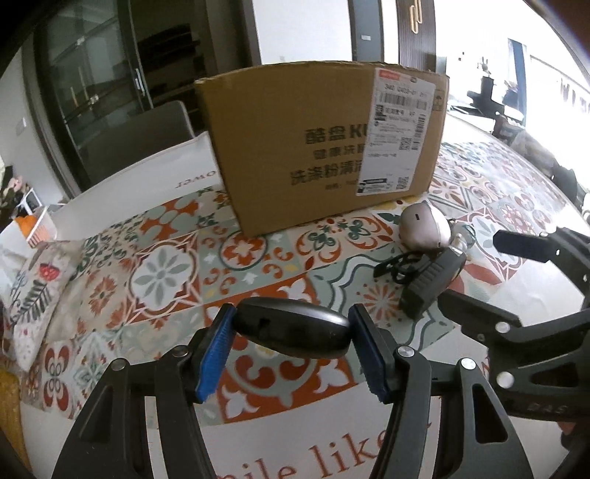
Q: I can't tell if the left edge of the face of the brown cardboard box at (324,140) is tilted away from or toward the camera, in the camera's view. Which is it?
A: Toward the camera
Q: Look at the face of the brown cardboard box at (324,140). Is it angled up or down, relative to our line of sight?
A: Down
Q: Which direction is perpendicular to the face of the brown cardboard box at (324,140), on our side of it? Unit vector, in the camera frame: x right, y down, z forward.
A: (0.29, 0.67, -0.68)
